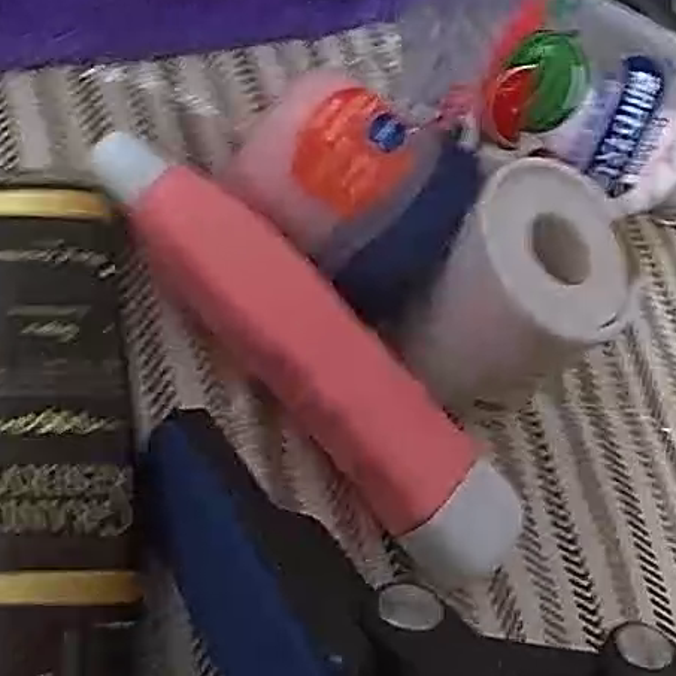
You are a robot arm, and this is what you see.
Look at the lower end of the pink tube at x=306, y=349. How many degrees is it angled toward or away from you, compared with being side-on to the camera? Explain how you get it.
Ends: lower x=497, y=565; upper x=100, y=141
Axis, upper to lower (right, down, forward): [0.71, 0.71, -0.03]
Result: toward by 3°
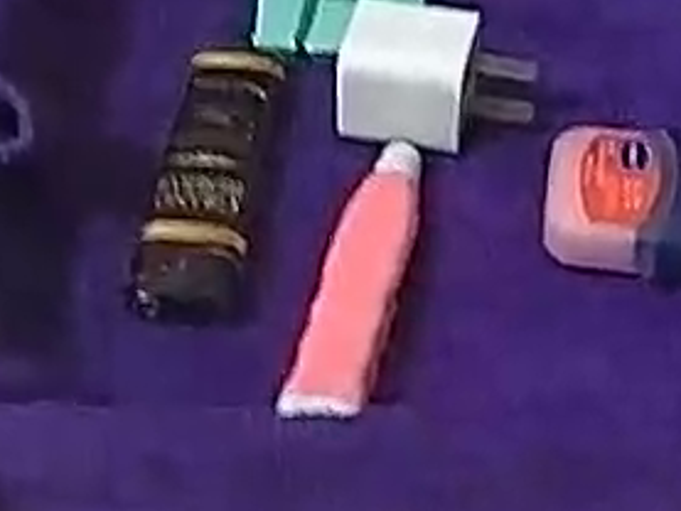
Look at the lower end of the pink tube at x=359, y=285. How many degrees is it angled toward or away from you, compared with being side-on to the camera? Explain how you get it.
Ends: lower x=315, y=426; upper x=404, y=144
Axis, upper to lower (right, down, forward): [-0.24, 0.71, -0.66]
Result: toward by 41°
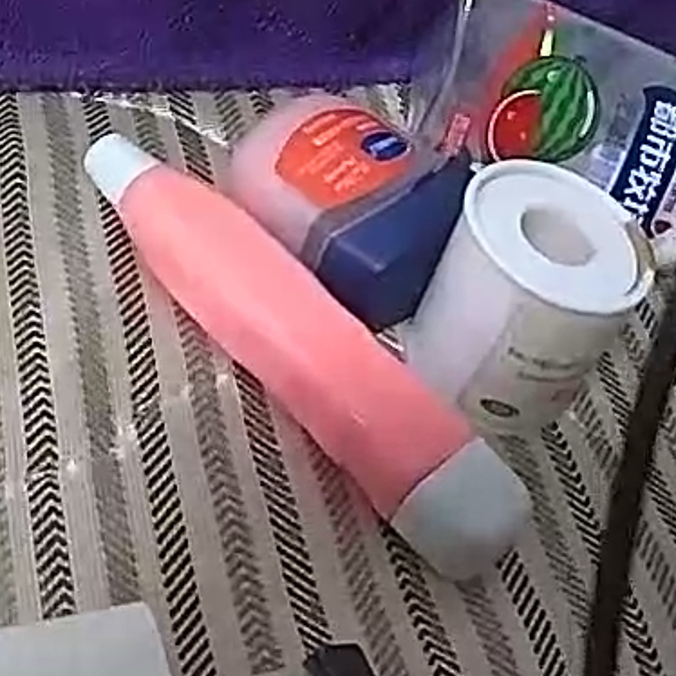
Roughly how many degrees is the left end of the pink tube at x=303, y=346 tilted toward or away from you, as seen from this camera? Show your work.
Ends: left x=93, y=145; right x=506, y=552
Axis, right to left (right, down, forward): [-0.69, -0.66, 0.30]
Result: away by 20°
